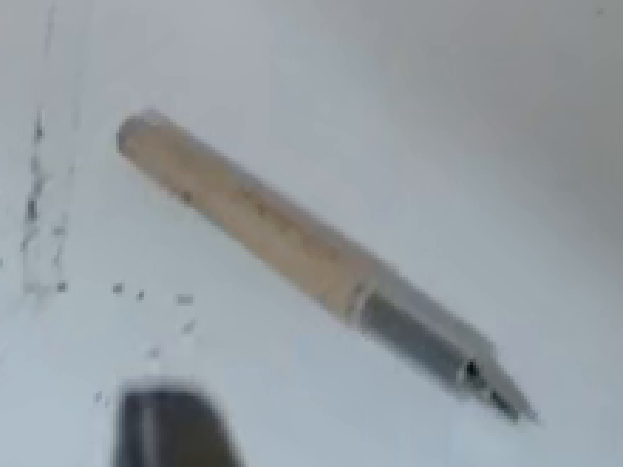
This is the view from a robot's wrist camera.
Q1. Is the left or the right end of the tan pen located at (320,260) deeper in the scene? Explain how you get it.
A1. Ends: right (534,409); left (122,123)
Axis, left to right (right, down, forward): x=0.73, y=0.43, z=-0.53
Result: Left.

